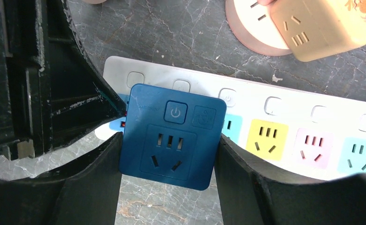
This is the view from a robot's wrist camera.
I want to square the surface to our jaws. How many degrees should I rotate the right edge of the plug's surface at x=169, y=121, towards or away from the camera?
turn it 2° away from the camera

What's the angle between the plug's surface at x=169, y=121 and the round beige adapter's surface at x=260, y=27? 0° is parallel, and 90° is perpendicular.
3°

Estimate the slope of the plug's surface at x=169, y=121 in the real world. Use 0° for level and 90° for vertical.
0°

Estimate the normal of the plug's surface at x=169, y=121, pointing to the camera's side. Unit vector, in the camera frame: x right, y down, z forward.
[0.01, 0.07, -1.00]

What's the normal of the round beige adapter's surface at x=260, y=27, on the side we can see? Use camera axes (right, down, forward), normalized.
[-0.01, 0.11, -0.99]

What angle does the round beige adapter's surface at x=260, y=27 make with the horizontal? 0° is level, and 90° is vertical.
3°

